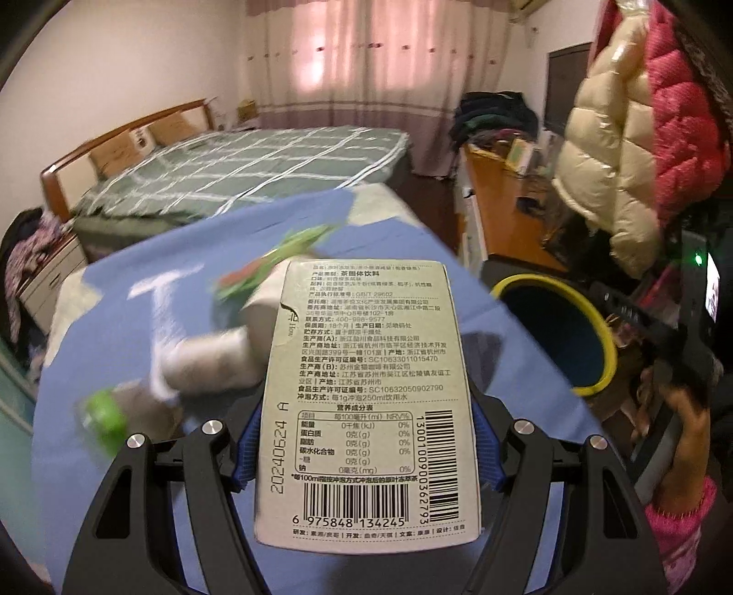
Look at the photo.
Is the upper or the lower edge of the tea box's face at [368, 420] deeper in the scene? Upper
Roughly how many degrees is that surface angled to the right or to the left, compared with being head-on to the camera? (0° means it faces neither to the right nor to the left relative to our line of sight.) Right by 1 degree
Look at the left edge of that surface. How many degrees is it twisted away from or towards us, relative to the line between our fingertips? Away by 1 degree
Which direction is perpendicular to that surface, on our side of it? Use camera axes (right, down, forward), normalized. [0.00, -0.60, -0.80]
